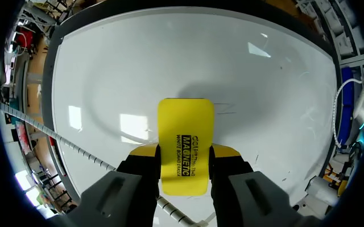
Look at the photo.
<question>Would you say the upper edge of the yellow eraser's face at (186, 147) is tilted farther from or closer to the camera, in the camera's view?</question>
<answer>Closer</answer>
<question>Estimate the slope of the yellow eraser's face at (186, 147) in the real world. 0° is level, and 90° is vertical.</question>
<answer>2°</answer>
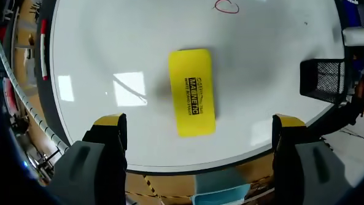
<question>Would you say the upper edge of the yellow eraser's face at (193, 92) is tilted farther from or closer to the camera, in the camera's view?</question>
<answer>Closer</answer>
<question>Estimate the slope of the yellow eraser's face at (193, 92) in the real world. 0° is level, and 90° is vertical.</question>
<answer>1°</answer>
